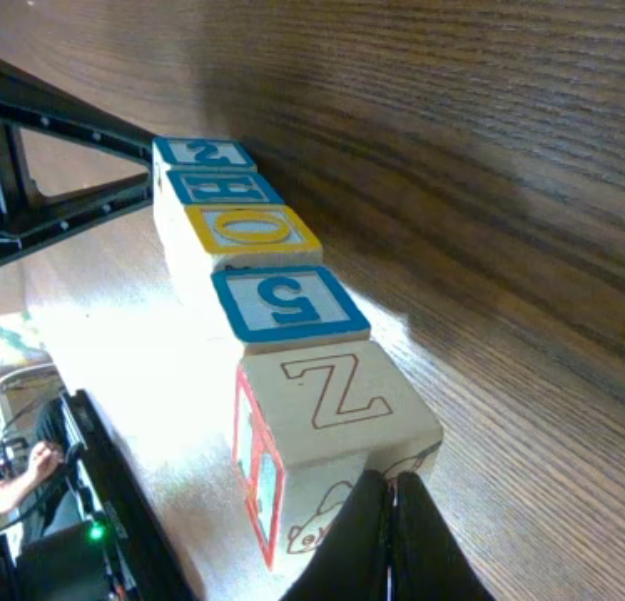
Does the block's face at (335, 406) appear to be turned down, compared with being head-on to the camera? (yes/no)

no

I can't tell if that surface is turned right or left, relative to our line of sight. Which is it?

right

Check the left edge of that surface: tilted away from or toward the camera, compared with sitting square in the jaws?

toward

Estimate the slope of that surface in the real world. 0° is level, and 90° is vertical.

88°

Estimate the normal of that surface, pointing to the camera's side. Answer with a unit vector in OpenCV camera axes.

(0.11, -0.85, -0.52)

